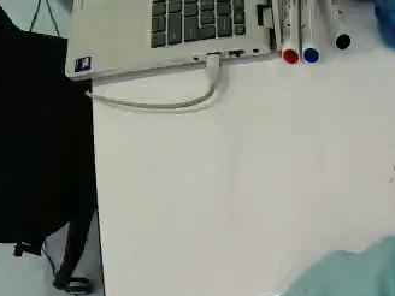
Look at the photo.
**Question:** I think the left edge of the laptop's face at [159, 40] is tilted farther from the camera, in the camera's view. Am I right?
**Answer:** Yes.

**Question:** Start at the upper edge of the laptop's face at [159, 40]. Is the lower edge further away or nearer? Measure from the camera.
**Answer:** Nearer.

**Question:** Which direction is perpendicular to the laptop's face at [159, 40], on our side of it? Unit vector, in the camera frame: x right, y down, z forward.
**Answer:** [-0.43, -0.53, -0.73]

